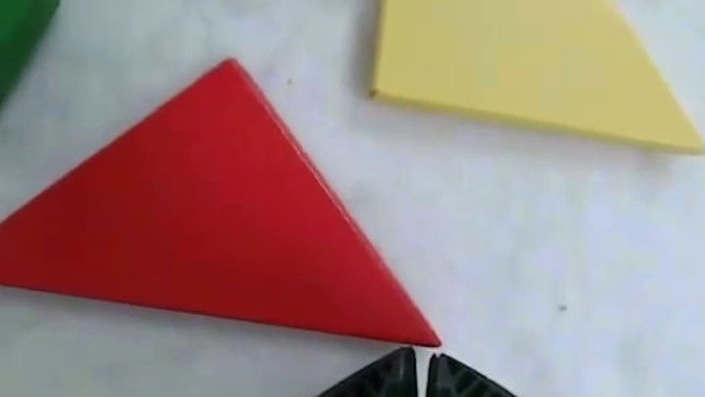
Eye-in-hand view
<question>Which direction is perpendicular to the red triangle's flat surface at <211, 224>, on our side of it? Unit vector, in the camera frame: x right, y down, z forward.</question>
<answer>[0.04, 0.07, -1.00]</answer>
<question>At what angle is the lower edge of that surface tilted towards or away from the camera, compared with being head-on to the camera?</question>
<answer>6 deg away.</answer>
